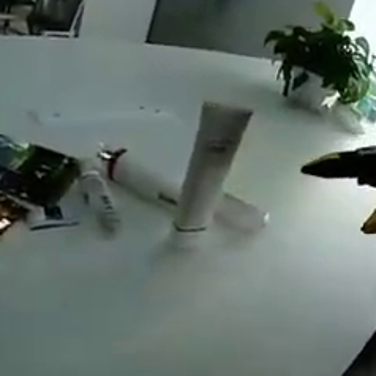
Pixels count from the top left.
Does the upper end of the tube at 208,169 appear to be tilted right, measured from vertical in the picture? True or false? true
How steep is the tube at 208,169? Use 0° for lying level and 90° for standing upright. 88 deg
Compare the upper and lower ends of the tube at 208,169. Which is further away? the lower end
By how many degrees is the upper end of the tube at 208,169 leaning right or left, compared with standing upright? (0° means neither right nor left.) left by 2 deg
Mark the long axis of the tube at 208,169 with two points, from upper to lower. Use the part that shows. 228,103 and 188,234
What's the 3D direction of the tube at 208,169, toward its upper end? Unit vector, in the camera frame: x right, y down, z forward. (0.23, -0.80, -0.56)
